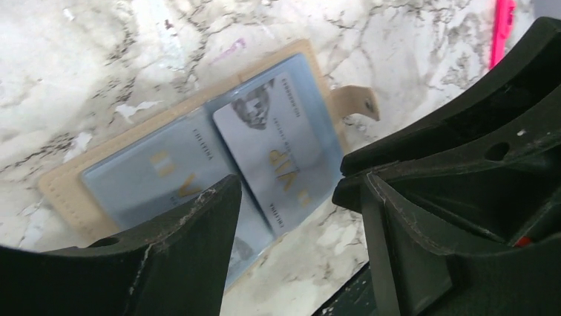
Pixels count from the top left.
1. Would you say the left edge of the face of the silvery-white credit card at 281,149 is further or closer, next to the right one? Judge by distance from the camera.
Closer
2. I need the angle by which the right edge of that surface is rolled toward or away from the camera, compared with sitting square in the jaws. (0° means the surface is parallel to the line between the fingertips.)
41 degrees away from the camera
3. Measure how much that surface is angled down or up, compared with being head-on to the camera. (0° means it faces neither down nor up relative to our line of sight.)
5 degrees down
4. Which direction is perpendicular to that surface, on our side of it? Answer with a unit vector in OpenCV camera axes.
[0.57, 0.09, -0.81]
